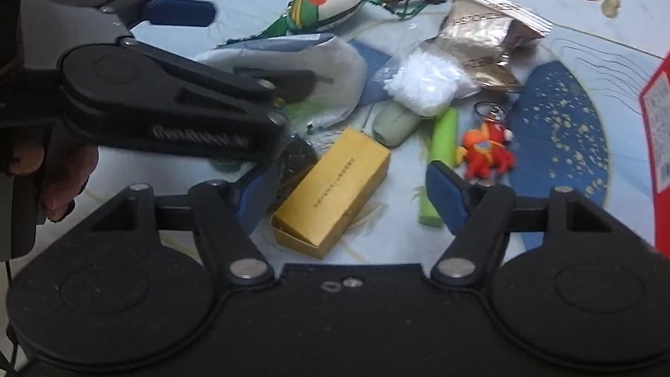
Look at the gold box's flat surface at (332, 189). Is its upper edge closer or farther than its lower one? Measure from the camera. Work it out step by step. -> Normal (right, down, forward): [0.01, -0.35, -0.94]
Result: farther
